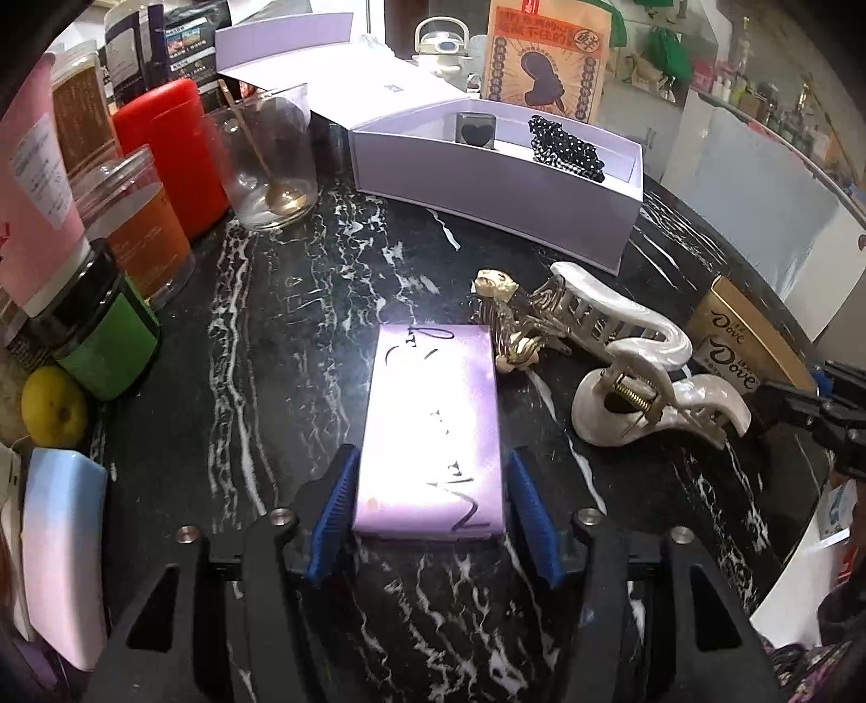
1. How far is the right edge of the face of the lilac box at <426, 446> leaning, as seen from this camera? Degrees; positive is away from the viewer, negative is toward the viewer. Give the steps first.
Normal (right, down, forward): [0.04, -0.61, -0.79]
Result: 1
